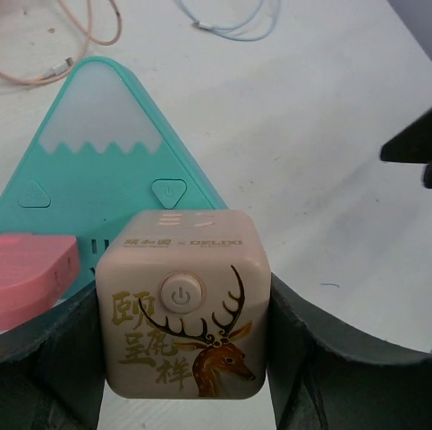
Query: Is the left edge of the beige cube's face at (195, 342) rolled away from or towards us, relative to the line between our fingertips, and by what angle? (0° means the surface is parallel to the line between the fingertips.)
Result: 1° away from us.
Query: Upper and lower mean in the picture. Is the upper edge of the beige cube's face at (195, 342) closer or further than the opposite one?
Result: Closer.
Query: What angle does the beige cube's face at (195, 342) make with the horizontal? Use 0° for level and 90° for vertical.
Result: 34°.
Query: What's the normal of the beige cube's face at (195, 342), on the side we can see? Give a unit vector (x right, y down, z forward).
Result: (0.02, 0.14, -0.99)
